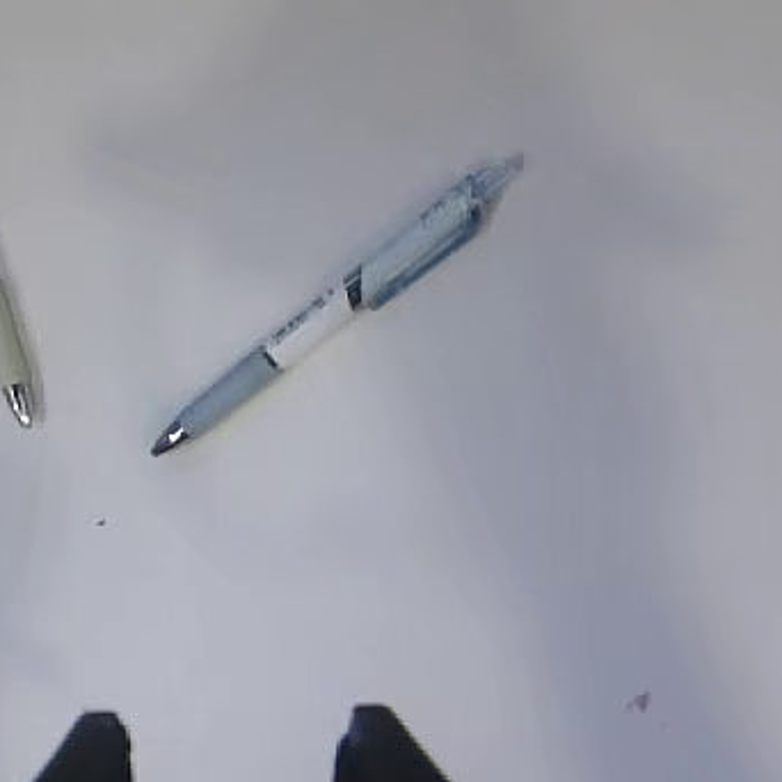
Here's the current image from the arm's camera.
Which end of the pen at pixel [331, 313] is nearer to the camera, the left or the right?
right
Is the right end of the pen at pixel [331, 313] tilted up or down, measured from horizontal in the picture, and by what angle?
38 degrees up
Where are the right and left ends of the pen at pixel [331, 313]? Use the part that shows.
[527, 163] and [150, 452]
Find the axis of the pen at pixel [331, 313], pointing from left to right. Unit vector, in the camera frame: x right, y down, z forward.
(0.80, -0.58, -0.17)
